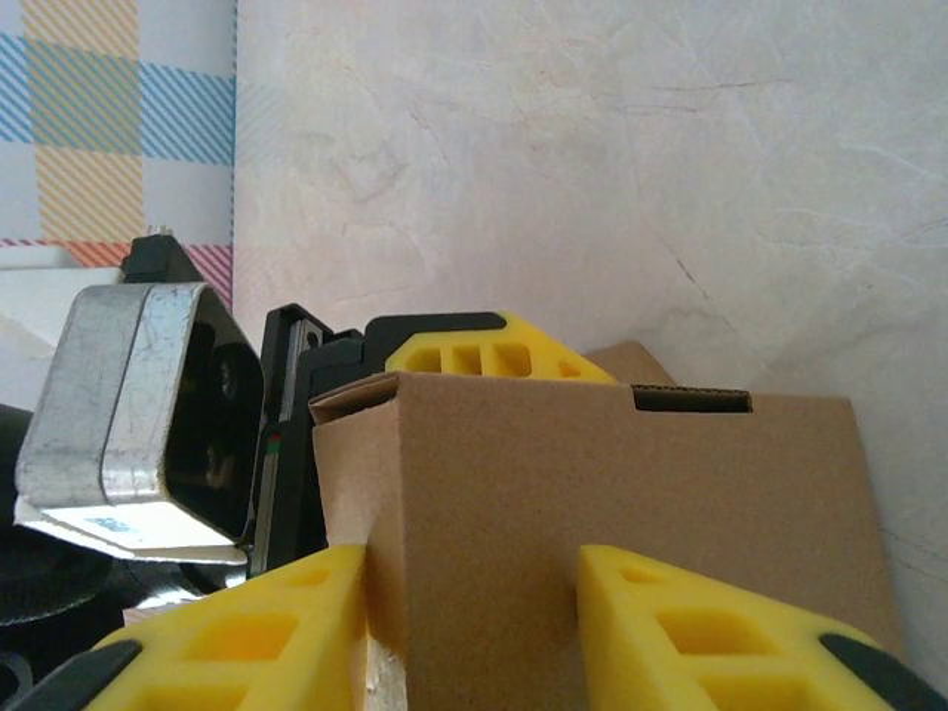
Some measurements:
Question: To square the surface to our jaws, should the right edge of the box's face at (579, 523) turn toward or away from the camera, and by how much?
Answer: Turn it toward the camera by 34 degrees.

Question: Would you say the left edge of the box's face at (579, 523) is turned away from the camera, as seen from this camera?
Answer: No.

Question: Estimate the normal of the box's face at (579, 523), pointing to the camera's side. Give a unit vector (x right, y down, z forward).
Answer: x=0.55, y=-0.19, z=-0.81

